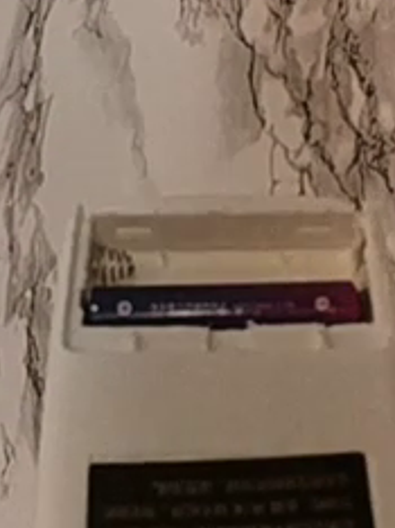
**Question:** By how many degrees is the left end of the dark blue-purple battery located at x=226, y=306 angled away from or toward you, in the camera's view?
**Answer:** 3° toward

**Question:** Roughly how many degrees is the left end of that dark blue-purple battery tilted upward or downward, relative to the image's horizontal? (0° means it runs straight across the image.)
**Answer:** 2° down

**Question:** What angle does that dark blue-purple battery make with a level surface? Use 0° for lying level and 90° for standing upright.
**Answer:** 41°

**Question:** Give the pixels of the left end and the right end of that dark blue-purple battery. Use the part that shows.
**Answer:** x=84, y=309 and x=369, y=301

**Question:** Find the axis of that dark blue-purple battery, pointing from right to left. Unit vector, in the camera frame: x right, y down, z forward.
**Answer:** (-1.00, 0.02, -0.01)

